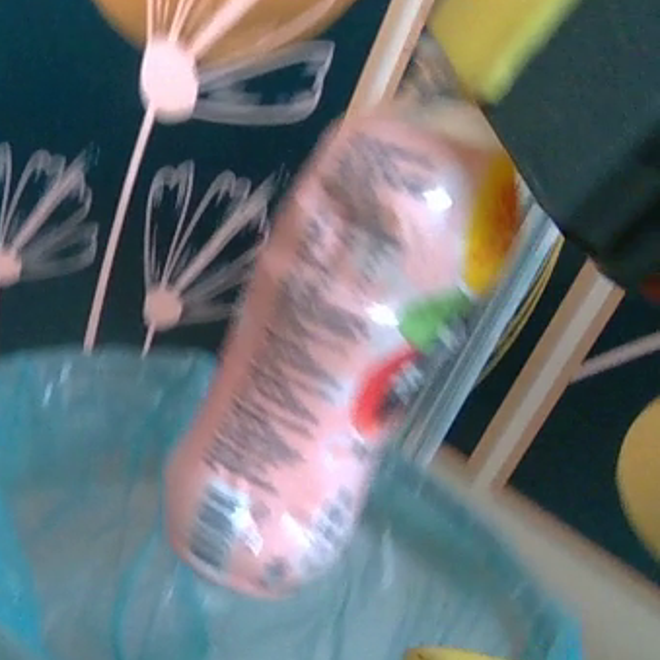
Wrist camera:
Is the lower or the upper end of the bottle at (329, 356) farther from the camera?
lower
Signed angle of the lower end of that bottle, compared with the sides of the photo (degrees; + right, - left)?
-26
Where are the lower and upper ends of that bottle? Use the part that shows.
(218, 583) and (453, 99)
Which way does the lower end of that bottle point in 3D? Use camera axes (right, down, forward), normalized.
(-0.38, 0.87, 0.31)
